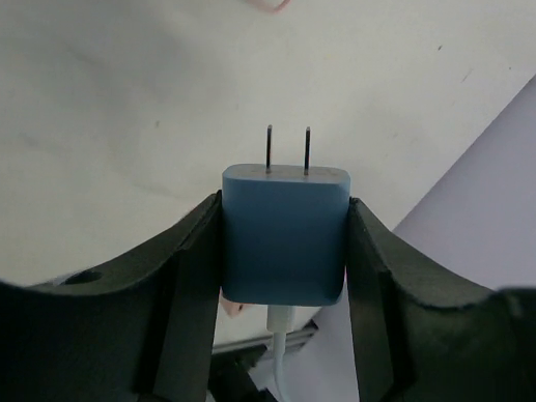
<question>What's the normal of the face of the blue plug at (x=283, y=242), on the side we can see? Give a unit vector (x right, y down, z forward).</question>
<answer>[-0.08, 0.32, -0.94]</answer>
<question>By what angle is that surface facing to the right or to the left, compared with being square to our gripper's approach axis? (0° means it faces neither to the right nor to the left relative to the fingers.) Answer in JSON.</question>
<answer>{"direction": "right", "degrees": 1}</answer>
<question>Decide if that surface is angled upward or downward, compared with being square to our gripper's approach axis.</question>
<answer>up</answer>
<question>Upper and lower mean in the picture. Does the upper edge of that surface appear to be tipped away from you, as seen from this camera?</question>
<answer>no</answer>
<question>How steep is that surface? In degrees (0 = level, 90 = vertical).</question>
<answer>50°</answer>
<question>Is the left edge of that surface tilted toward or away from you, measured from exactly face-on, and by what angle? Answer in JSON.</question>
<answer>{"direction": "away", "degrees": 3}</answer>
